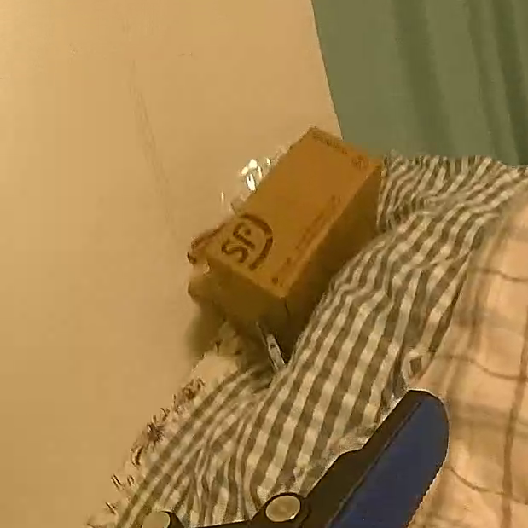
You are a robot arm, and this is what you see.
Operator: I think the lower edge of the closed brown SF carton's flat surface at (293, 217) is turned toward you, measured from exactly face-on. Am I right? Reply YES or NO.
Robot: YES
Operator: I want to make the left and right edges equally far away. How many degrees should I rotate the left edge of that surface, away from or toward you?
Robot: Turn it 4° toward me
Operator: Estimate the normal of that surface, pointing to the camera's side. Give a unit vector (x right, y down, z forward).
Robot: x=-0.12, y=-0.54, z=-0.83
